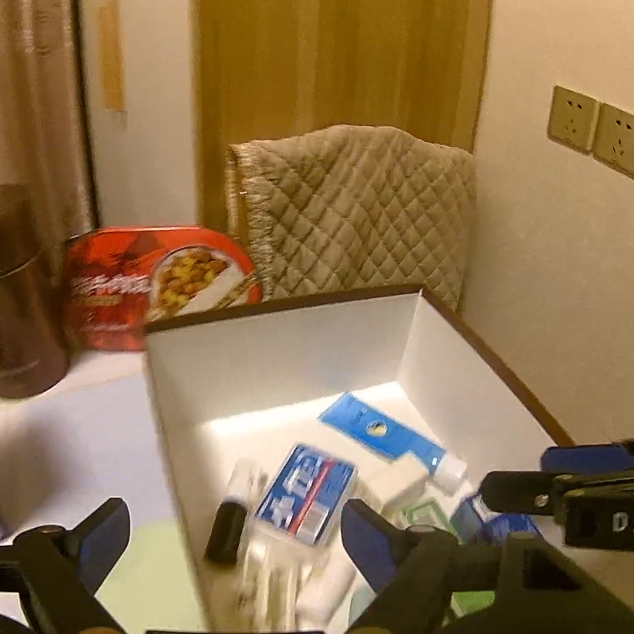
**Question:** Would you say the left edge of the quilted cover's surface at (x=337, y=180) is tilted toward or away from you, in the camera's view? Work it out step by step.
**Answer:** Normal (right, down, forward): x=0.56, y=0.38, z=-0.74
Result: Toward

